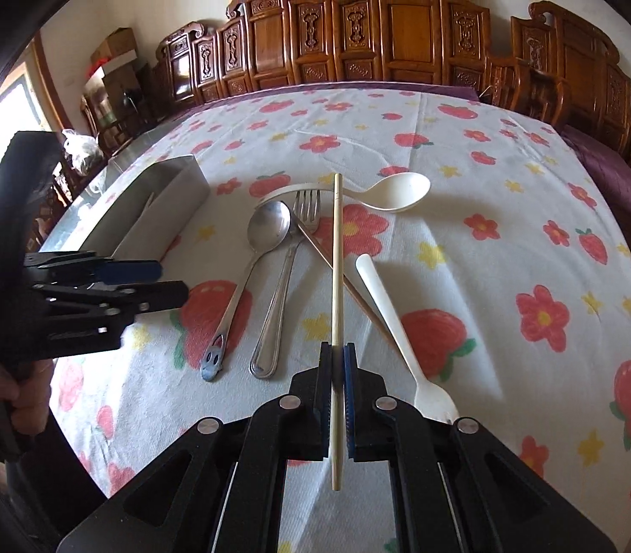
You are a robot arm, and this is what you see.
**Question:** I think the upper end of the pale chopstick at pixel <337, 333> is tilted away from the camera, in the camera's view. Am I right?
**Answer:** yes

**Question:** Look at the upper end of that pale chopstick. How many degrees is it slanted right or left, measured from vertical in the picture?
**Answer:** 0 degrees

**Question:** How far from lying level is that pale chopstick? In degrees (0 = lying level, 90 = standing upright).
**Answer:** 8 degrees

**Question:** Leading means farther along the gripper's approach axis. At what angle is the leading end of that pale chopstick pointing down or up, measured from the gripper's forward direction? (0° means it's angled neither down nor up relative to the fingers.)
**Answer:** 50 degrees up

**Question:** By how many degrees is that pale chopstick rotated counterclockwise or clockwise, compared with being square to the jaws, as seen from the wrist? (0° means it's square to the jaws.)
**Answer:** 0 degrees

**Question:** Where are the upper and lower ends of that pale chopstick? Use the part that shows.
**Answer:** <338, 173> and <337, 490>

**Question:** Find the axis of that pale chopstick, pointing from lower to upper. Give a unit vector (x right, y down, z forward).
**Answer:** x=0.04, y=-0.89, z=0.45

